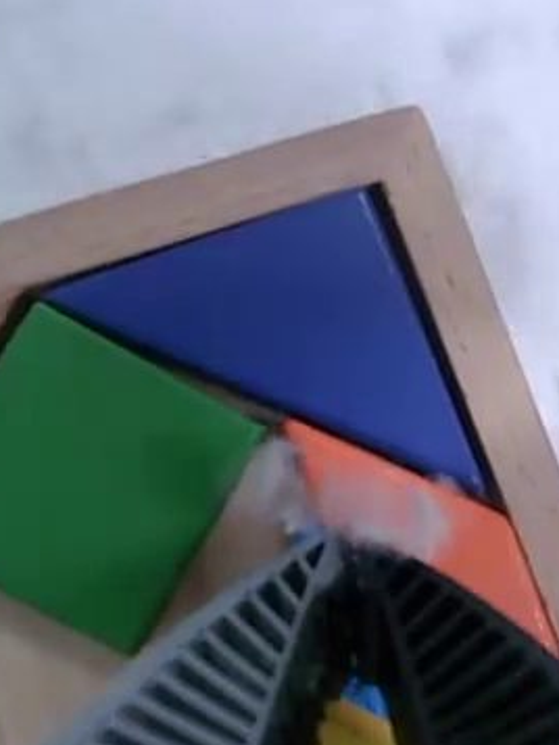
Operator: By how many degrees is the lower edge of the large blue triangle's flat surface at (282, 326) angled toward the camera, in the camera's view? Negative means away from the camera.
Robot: 8
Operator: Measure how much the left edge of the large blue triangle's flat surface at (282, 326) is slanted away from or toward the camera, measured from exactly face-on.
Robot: 0 degrees.
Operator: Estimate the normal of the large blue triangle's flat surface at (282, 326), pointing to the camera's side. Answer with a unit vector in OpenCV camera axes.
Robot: [0.00, -0.10, -1.00]
